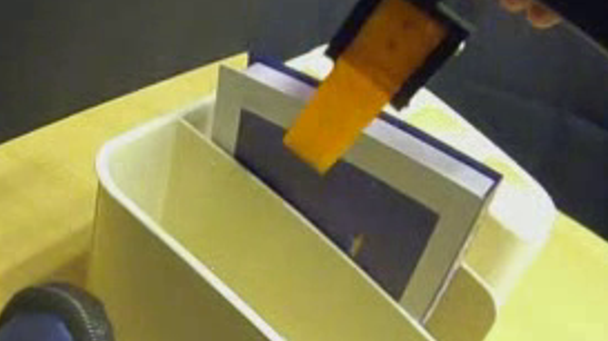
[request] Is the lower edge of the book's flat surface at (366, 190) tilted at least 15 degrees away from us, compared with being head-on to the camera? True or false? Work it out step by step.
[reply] Normal (right, down, forward): [-0.47, 0.41, -0.78]
Result: true
